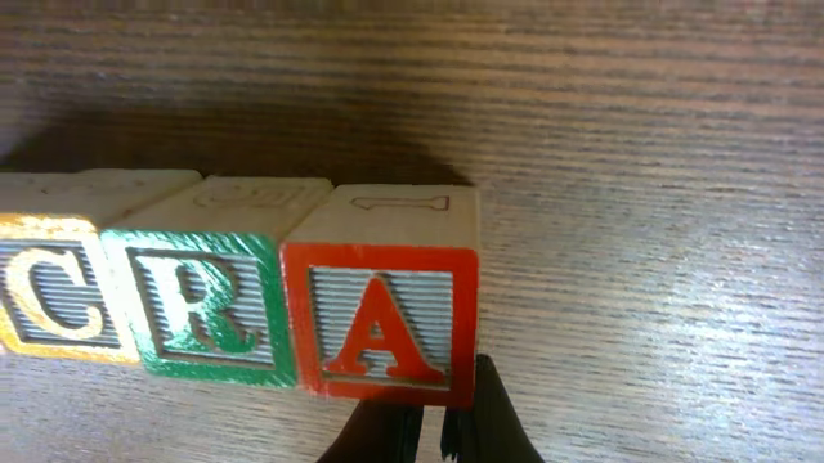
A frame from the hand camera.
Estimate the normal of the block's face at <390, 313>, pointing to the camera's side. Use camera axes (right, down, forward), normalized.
[-0.13, 0.36, -0.92]
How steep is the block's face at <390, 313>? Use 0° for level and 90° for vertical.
1 deg
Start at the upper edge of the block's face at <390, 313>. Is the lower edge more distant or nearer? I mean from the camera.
more distant
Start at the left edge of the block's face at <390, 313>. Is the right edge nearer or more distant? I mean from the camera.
nearer
